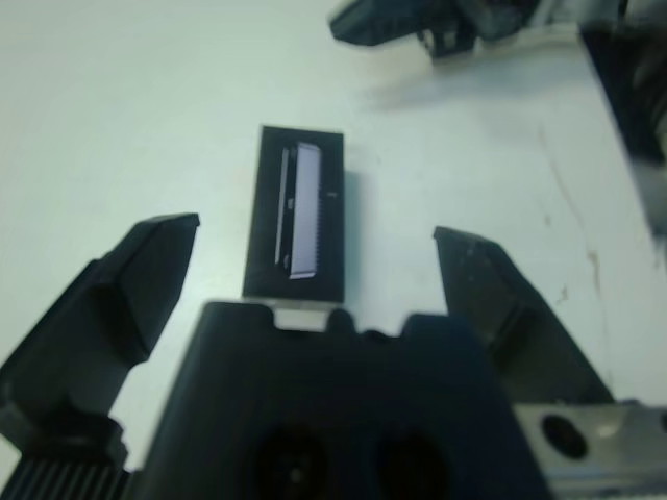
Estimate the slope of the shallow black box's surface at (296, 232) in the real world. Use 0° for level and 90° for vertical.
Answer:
2°
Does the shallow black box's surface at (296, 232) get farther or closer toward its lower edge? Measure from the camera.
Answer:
closer
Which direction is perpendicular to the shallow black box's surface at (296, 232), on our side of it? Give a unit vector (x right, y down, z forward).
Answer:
x=0.00, y=-0.38, z=-0.92
